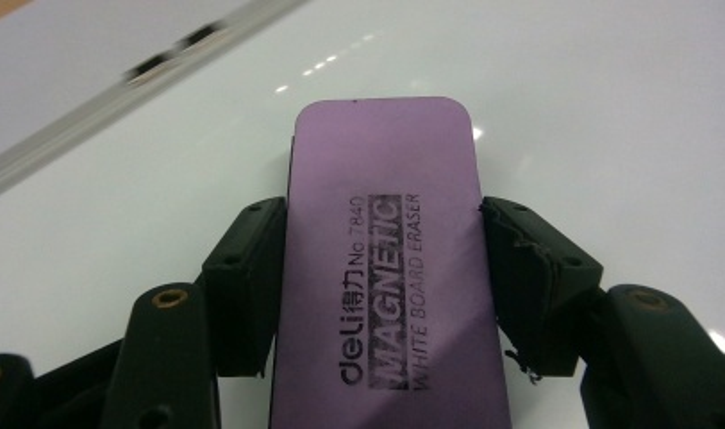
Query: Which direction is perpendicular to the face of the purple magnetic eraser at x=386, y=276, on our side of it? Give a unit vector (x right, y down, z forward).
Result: (0.01, -0.41, -0.91)
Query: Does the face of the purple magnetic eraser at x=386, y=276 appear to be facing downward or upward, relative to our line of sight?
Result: Up
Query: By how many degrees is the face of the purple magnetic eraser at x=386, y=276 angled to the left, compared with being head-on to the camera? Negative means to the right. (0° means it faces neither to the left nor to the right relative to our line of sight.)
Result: -4
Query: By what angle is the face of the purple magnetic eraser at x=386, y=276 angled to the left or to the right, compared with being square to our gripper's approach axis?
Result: Left by 2 degrees
